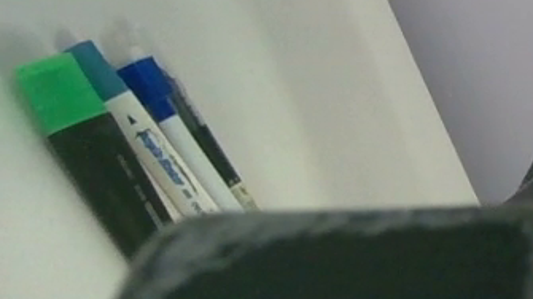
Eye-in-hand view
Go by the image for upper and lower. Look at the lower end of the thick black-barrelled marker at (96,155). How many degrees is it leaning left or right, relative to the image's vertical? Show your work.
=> Ends: lower (149,246); upper (40,59)
Result: 30 degrees right
